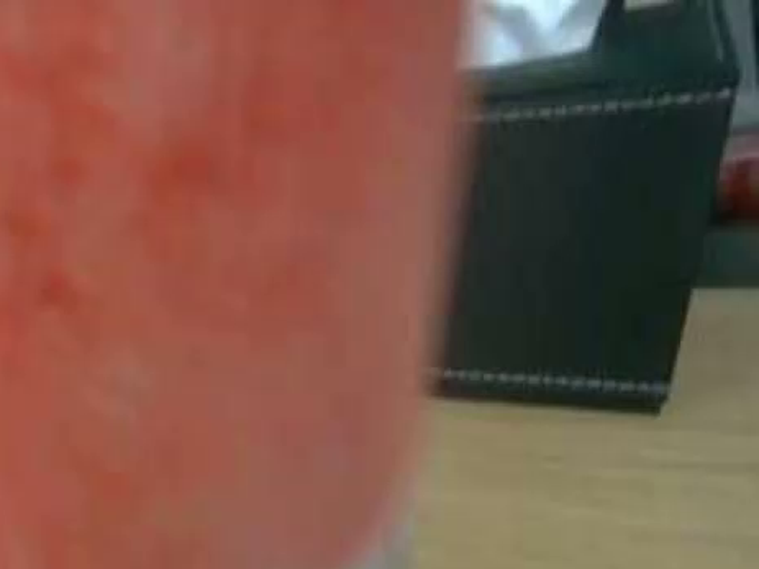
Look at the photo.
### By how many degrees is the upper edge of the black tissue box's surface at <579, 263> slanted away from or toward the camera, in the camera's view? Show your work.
Normal (right, down, forward): [-0.13, 0.34, -0.93]
Result: 20 degrees toward

